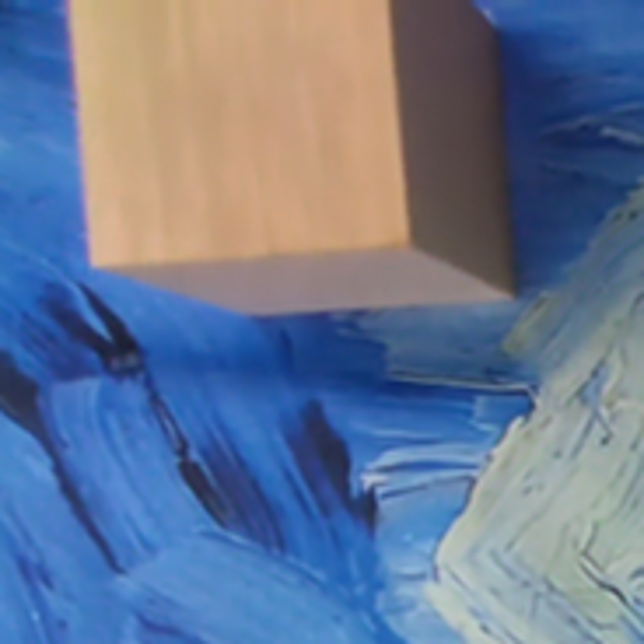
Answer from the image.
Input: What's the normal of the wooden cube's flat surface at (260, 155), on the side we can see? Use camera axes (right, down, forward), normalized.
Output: (-0.40, -0.13, -0.91)
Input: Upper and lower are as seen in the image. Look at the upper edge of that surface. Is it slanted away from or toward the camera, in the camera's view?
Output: Away from the camera.
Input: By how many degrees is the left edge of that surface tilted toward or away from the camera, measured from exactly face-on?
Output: Away from the camera by 26 degrees.
